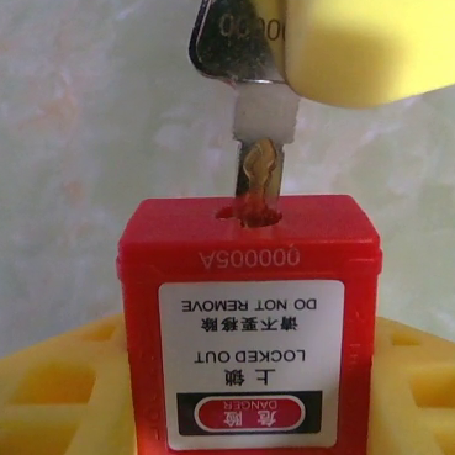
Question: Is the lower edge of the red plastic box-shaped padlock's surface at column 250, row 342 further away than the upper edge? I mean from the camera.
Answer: yes

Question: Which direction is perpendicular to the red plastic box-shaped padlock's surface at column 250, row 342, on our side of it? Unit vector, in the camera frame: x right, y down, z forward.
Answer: x=-0.01, y=0.38, z=-0.93

